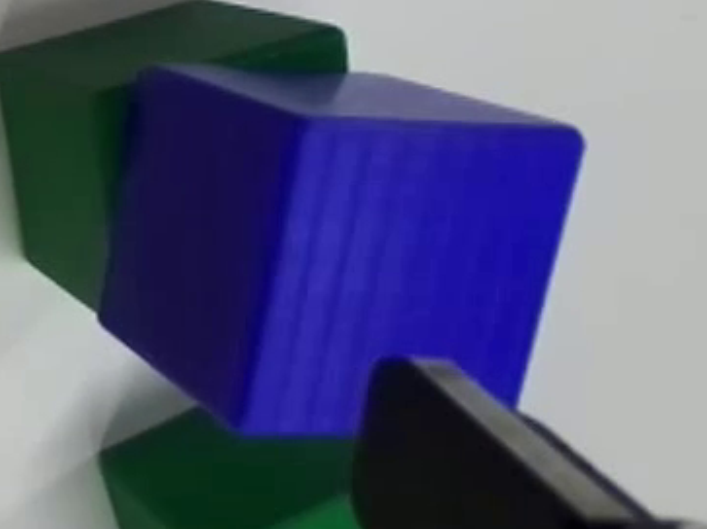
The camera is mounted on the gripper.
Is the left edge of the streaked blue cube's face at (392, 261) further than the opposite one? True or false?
False

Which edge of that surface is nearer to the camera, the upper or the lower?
The upper edge

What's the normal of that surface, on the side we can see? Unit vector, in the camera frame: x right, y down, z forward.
(0.58, 0.35, -0.74)

